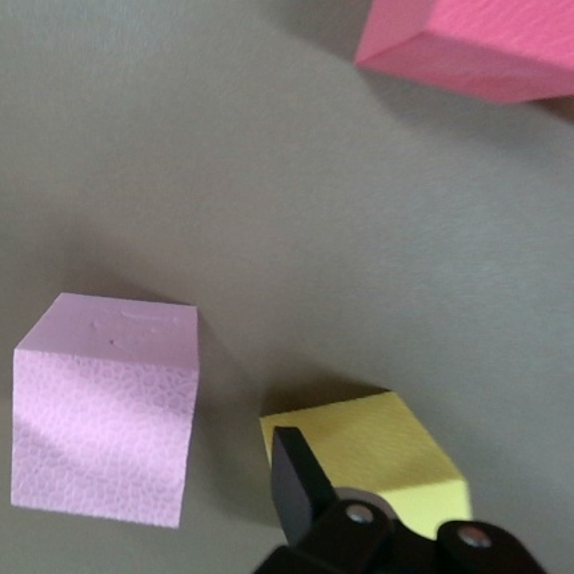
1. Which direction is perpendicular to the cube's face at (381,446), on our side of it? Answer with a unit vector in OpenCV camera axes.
(-0.15, -0.93, -0.35)
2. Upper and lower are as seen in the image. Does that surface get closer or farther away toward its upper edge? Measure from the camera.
farther away
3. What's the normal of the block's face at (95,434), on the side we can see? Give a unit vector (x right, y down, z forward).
(0.20, 0.26, -0.95)
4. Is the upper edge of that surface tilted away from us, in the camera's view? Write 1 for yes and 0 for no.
0
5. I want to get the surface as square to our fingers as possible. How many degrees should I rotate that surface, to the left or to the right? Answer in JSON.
{"turn": "right", "degrees": 3}
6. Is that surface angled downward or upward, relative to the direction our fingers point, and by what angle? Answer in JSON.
{"direction": "down", "degrees": 7}
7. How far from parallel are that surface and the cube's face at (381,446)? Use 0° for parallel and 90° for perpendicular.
86°
